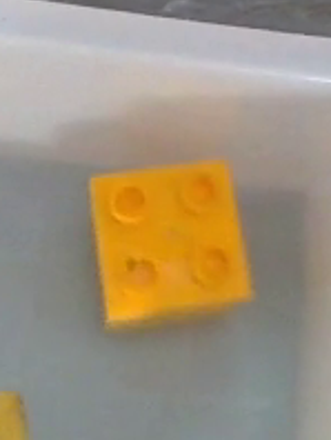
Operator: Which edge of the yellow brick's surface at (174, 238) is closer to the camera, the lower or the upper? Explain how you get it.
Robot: Normal (right, down, forward): [0.08, -0.22, -0.97]
Result: lower
